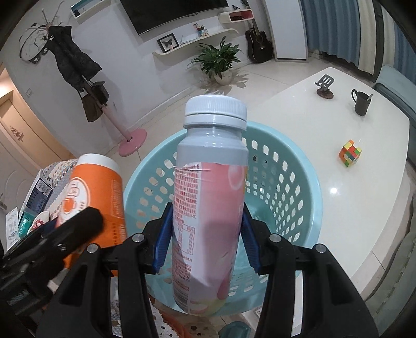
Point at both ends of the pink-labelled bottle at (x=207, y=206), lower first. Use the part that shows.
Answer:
(x=197, y=315) and (x=216, y=94)
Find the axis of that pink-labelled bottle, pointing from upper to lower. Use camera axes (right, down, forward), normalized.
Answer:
(-0.08, 1.00, 0.00)
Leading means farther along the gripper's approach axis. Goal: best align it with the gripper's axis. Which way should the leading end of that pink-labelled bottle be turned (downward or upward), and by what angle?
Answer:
Turn it 75° down
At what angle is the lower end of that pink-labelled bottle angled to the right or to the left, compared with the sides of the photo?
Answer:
5° left
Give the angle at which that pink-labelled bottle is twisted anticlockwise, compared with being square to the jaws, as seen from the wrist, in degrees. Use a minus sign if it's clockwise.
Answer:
-5
